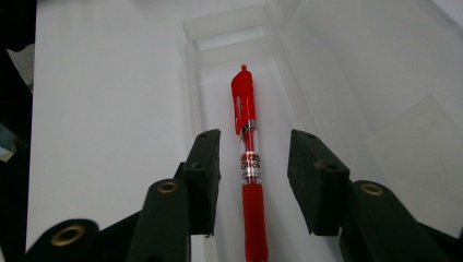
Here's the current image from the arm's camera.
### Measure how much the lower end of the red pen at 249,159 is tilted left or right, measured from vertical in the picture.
6° right

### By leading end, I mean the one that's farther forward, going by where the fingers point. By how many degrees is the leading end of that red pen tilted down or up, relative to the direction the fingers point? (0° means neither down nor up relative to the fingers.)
41° up

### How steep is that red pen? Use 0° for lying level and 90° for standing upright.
1°

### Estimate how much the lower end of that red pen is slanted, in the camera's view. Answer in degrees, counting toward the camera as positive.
28

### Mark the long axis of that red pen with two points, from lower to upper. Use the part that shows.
259,261 and 239,66

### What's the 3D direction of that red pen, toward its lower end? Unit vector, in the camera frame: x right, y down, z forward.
x=0.05, y=0.86, z=-0.51

